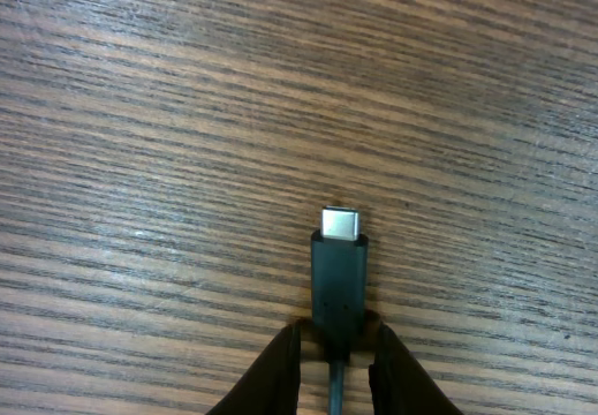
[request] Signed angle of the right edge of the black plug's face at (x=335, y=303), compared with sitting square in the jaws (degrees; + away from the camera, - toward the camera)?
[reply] -3
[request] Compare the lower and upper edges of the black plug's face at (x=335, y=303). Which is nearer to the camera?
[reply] upper
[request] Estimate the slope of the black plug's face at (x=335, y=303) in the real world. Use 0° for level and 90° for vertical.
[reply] 5 degrees
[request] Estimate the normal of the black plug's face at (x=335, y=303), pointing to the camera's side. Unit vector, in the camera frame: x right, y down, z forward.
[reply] [-0.16, 0.41, -0.90]
